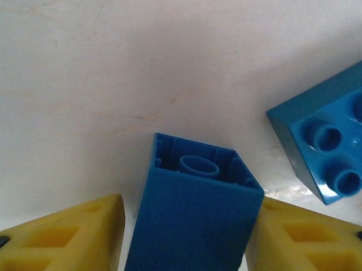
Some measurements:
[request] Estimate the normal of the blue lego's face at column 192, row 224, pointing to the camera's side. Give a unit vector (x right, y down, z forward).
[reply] [0.06, 0.27, -0.96]
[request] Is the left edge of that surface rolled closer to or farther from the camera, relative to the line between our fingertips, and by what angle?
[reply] 3 degrees closer to the camera
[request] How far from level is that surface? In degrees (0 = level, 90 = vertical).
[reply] 2 degrees
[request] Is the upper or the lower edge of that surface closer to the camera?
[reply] the upper edge
